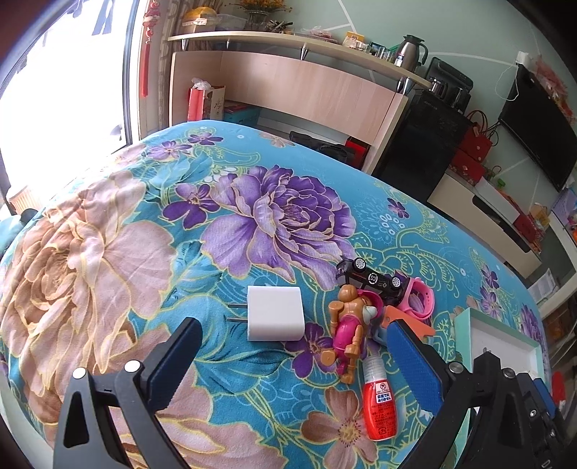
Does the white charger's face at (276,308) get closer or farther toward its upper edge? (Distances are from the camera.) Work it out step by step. Normal (right, down, forward): x=0.18, y=-0.67, z=-0.72
Result: Farther.
